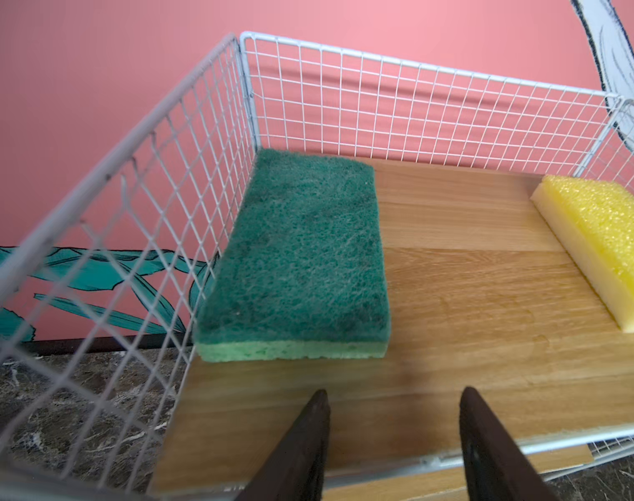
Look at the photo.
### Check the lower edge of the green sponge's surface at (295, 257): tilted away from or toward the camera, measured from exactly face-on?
Toward the camera

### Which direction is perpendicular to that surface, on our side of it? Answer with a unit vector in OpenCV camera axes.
x=0.01, y=-0.67, z=-0.74

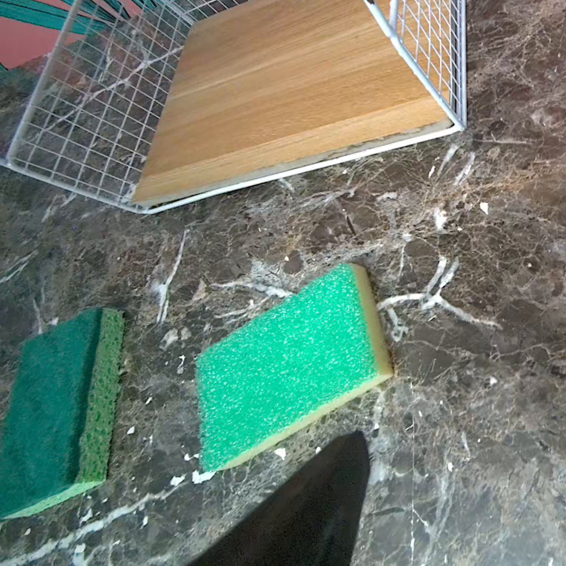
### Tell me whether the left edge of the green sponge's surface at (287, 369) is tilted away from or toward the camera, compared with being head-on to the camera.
Away from the camera

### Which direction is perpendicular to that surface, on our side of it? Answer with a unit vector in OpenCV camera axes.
x=-0.73, y=-0.24, z=-0.64

